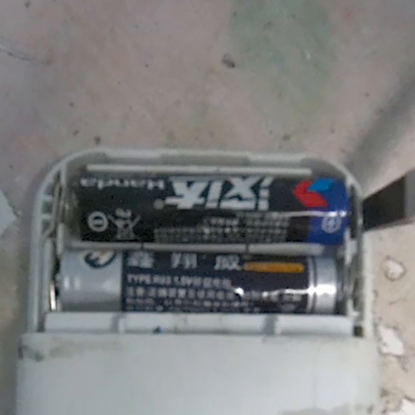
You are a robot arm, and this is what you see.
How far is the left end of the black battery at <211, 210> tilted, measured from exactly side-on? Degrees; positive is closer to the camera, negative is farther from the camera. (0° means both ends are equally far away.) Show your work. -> Ends: left <74, 209>; right <350, 212>
Axis, right to left (right, down, forward): x=-1.00, y=-0.02, z=-0.02
Result: 2
